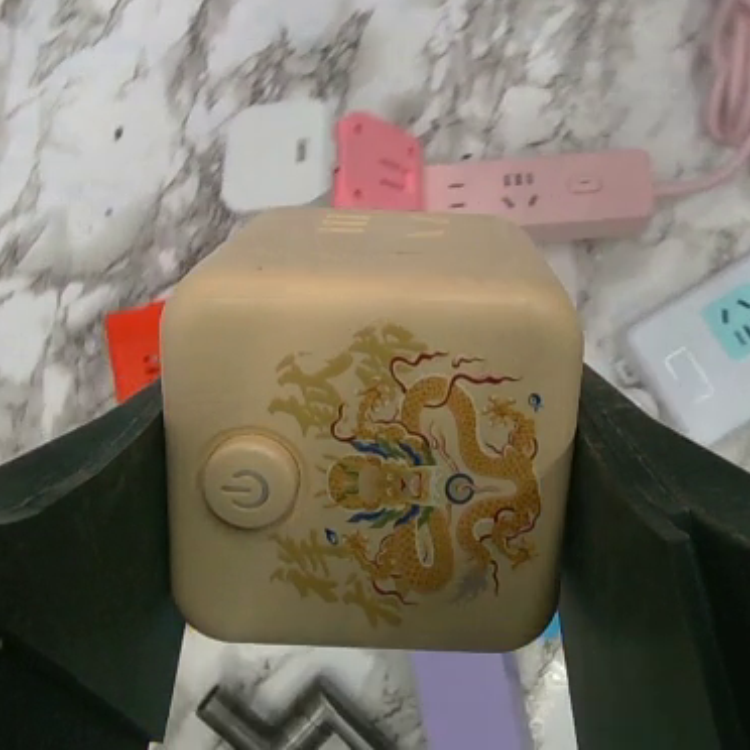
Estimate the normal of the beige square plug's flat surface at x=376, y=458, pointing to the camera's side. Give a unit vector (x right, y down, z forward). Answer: [-0.10, 0.28, -0.96]
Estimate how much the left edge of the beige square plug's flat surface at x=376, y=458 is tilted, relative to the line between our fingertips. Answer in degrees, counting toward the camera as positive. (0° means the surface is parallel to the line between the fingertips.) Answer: -2
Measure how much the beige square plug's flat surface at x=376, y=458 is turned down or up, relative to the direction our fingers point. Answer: up by 41°
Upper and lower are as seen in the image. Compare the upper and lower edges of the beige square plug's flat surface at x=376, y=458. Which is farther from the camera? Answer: lower
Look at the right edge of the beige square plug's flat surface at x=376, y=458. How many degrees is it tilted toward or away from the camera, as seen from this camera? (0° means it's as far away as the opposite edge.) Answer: toward by 6°
